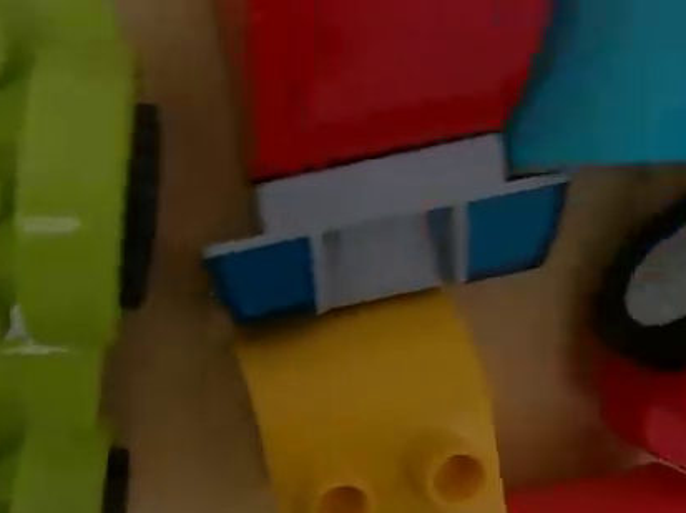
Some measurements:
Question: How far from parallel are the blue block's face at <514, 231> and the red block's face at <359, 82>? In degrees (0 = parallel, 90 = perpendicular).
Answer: 11°.

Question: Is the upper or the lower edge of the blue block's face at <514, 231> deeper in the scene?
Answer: Lower.

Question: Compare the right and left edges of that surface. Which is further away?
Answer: Right.

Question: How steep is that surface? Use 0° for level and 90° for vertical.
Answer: 8°.

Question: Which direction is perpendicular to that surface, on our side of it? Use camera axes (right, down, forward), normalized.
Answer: (0.33, 0.22, -0.92)

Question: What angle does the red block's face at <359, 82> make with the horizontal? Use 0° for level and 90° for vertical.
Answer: 17°.

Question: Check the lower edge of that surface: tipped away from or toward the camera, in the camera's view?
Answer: Away.

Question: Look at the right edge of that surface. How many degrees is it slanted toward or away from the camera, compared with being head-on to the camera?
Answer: Away by 14°.

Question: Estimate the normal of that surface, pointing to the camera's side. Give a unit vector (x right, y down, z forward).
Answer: (0.22, 0.37, -0.90)

